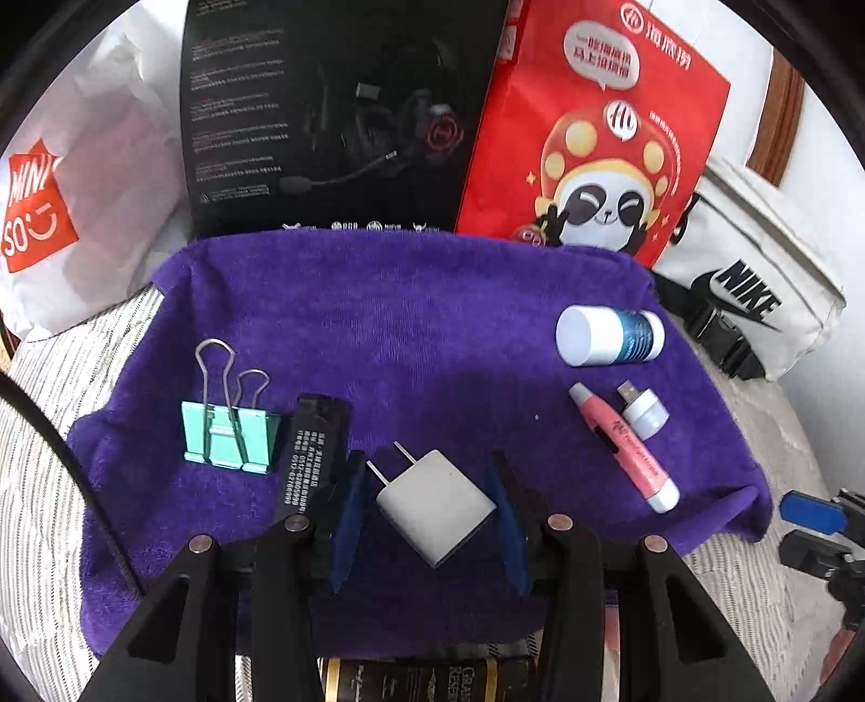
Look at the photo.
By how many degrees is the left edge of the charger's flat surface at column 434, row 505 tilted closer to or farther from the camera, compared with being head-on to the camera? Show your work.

Normal (right, down, forward): (0.05, -0.56, -0.83)
Result: Closer by 3°.

